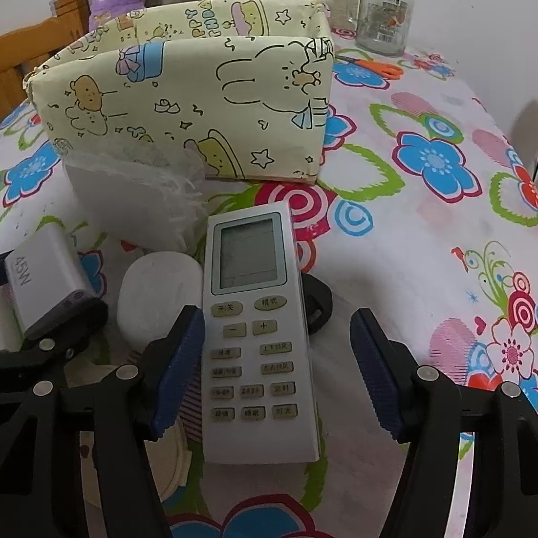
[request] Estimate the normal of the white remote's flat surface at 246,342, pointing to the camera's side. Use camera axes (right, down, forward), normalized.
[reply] [-0.37, -0.47, -0.80]
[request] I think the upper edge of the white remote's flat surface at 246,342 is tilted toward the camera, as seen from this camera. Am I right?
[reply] no
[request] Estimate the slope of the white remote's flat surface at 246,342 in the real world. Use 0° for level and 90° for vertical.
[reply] 21 degrees
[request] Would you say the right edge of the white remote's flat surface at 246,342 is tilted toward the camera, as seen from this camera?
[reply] yes
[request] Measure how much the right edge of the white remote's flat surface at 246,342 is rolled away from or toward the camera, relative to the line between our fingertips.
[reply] 21 degrees toward
